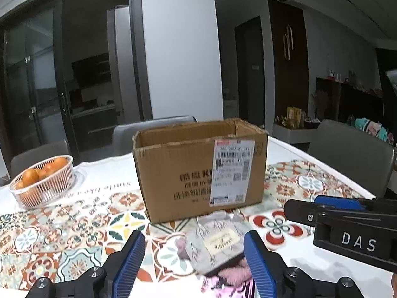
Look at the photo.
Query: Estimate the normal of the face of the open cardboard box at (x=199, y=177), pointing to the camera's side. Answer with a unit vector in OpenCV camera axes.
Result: (0.23, 0.31, -0.92)
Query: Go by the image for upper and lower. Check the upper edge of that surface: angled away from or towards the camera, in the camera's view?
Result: towards the camera
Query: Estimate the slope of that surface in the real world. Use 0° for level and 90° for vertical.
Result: 90 degrees
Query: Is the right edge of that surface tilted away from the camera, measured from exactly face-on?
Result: yep
